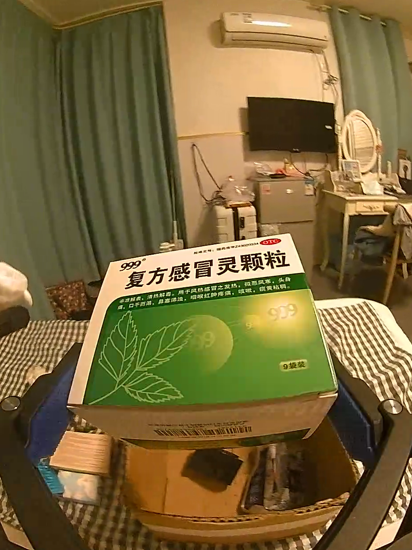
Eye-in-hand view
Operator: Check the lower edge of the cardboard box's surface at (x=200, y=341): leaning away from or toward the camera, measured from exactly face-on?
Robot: Toward
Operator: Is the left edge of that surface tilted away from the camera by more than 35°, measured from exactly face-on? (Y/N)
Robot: N
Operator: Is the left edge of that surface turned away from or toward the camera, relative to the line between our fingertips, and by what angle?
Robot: Away by 12°
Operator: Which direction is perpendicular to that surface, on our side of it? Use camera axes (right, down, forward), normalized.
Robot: [-0.20, -0.68, -0.71]
